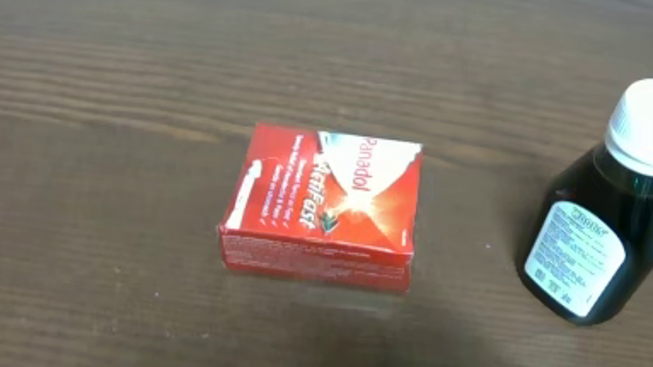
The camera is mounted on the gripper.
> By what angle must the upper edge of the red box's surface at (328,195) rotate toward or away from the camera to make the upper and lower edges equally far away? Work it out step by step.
Normal (right, down, forward): [0.01, -0.64, -0.77]
Result: Turn it 39° toward the camera
